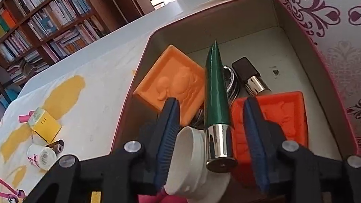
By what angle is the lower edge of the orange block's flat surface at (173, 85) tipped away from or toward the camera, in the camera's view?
7 degrees toward the camera
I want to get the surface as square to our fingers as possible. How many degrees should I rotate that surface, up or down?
Turn it 33 degrees down
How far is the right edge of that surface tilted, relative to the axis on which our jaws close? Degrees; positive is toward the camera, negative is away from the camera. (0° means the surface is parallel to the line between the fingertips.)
-24
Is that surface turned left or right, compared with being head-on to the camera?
Right
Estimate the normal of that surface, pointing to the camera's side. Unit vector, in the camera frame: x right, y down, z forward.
[0.29, -0.06, -0.96]
